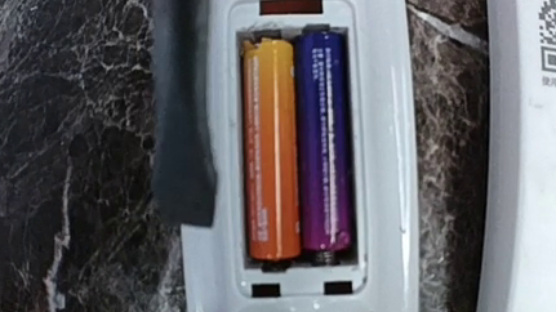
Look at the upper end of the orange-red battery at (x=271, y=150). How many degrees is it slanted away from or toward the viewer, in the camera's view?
away by 6°

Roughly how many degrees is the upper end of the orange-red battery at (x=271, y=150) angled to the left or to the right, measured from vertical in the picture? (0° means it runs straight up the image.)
left by 2°

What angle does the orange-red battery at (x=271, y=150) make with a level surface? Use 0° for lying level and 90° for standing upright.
1°

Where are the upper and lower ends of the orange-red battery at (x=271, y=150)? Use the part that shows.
(x=268, y=39) and (x=275, y=261)

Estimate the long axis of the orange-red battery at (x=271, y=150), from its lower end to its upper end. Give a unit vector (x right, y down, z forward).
[-0.03, -1.00, 0.09]

